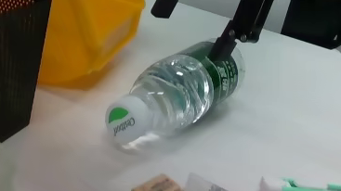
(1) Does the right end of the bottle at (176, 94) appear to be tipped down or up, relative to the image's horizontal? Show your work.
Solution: Ends: right (243, 58); left (107, 130)
Result: Up
